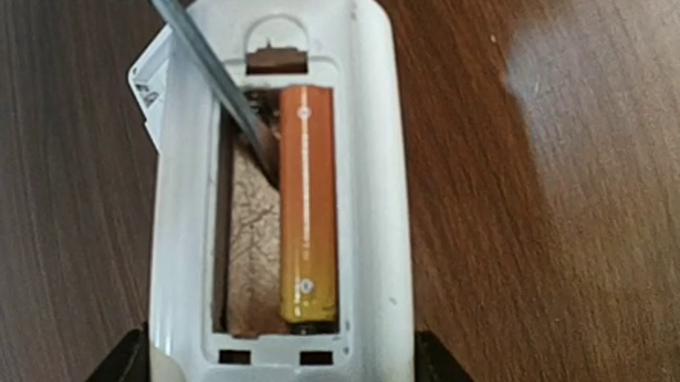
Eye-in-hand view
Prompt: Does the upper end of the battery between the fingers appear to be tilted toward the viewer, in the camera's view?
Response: No

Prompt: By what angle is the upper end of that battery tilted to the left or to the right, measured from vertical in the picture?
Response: 0 deg

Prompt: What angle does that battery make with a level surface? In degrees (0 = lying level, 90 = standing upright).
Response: 14 deg

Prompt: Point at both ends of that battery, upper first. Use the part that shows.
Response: 307,85 and 308,332

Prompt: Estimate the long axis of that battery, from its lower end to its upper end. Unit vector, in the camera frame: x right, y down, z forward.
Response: [-0.03, -0.98, 0.21]

